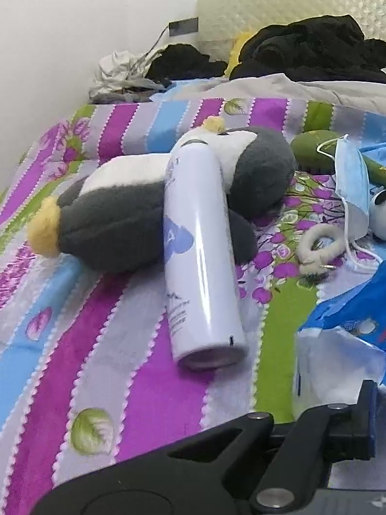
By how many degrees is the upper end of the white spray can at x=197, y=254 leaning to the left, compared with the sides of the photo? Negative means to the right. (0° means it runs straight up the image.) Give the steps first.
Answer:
Ends: upper x=196, y=139; lower x=211, y=369
Result: 4
